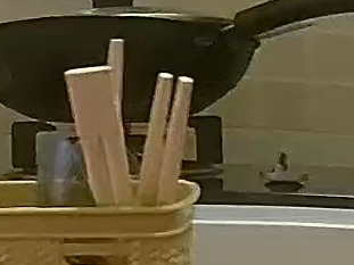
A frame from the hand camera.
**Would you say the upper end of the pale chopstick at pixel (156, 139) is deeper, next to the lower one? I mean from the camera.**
No.

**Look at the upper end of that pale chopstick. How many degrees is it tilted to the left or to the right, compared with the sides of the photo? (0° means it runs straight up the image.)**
Right by 9°.

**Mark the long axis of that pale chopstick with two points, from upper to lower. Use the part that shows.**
(166, 73) and (145, 205)

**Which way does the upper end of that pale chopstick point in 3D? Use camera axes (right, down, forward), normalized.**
(0.16, -0.91, -0.38)

